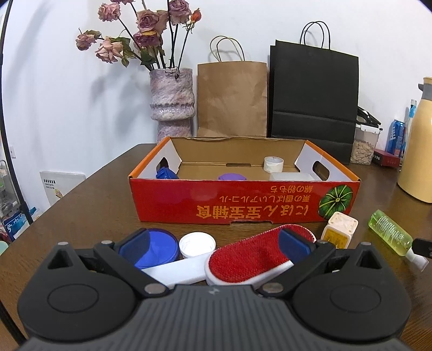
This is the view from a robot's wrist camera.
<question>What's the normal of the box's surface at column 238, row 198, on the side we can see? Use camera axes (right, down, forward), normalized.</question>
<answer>[-0.01, 0.46, -0.89]</answer>
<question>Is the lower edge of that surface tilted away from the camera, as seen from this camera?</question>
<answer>yes</answer>
